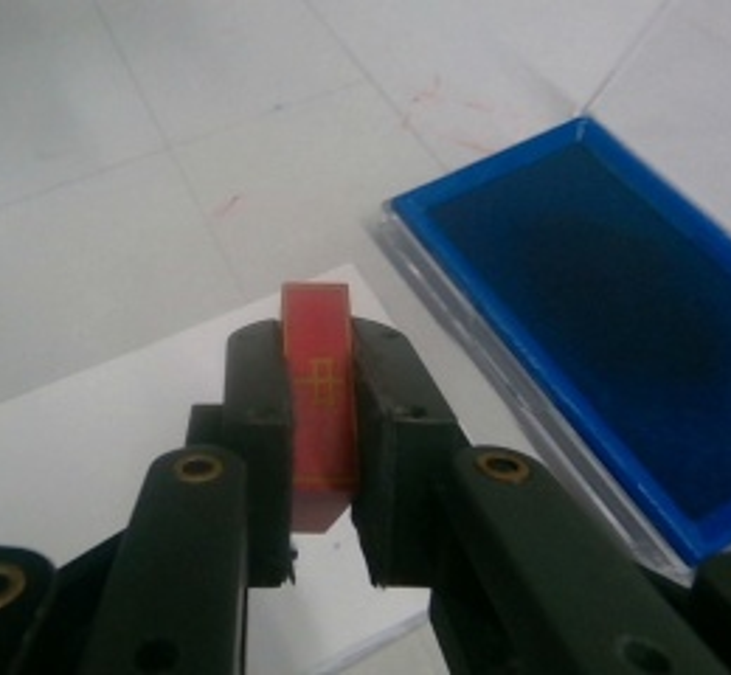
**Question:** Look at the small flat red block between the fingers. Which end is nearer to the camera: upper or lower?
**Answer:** the lower end

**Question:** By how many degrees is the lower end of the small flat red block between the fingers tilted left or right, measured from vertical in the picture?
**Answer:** 2 degrees right

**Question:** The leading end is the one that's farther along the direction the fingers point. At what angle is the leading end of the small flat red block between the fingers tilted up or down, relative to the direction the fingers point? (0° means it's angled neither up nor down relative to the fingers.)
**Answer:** 45 degrees up

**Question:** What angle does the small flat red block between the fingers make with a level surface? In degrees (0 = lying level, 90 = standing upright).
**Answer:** 2 degrees

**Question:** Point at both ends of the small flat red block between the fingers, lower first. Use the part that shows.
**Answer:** (x=326, y=533) and (x=319, y=281)

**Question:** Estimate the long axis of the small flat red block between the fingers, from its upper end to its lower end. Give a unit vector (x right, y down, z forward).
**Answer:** [0.06, 0.89, -0.45]

